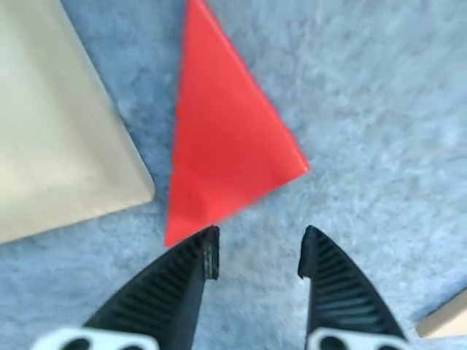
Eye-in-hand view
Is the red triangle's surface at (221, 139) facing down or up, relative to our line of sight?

down

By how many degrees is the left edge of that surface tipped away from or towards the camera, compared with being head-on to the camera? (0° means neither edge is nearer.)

5° away

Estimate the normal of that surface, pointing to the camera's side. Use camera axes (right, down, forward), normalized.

(-0.05, 0.48, -0.88)

